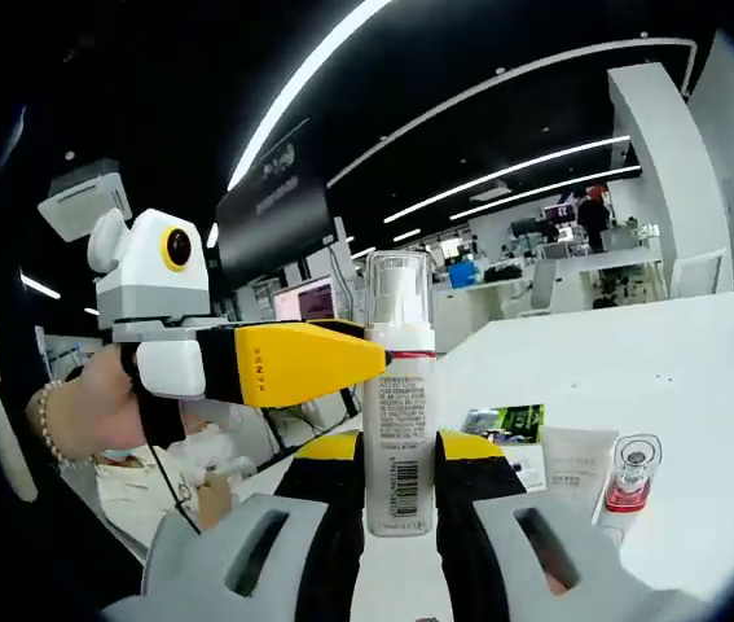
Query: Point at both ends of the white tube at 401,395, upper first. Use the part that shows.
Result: 403,252 and 397,536
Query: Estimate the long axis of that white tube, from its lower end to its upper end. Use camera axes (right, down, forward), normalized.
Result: [0.04, -0.98, 0.19]
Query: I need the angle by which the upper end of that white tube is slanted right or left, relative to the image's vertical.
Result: 1 deg right
